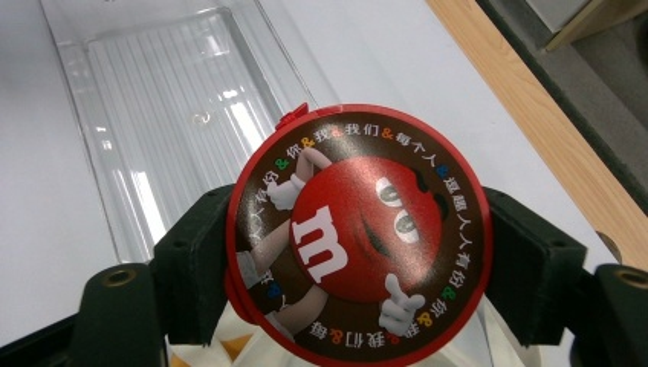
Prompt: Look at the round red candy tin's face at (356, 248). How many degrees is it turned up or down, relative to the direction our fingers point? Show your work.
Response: Normal (right, down, forward): (0.00, -0.11, -0.99)
Fingers: (-0.01, -0.31, 0.95)
Result: 25 deg up

